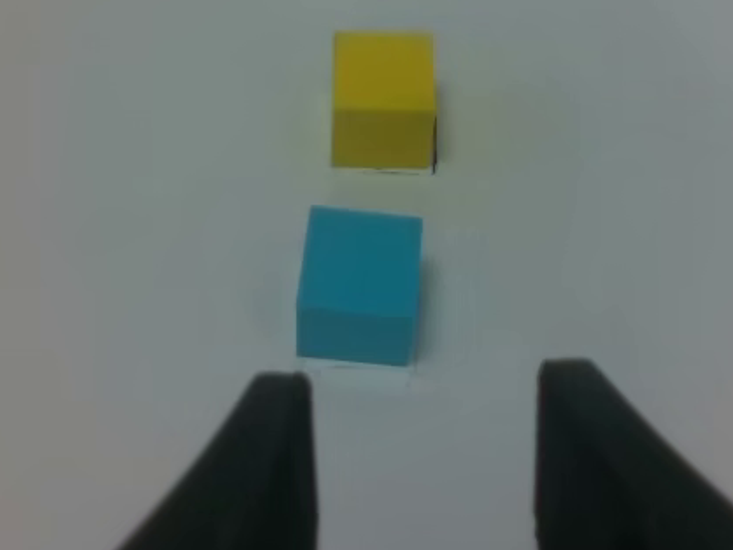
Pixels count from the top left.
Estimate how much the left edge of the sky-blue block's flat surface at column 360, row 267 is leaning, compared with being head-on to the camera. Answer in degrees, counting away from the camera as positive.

-5

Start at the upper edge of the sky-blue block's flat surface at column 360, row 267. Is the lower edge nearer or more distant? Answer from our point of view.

nearer

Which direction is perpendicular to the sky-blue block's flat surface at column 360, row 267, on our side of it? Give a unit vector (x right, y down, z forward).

x=0.08, y=-0.51, z=-0.85

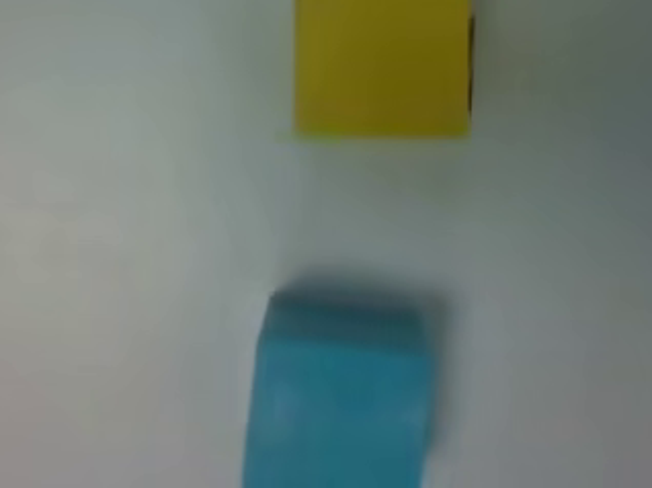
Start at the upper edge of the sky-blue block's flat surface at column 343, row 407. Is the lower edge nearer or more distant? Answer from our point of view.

more distant

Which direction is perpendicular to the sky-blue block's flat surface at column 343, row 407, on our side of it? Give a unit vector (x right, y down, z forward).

x=0.02, y=0.23, z=-0.97

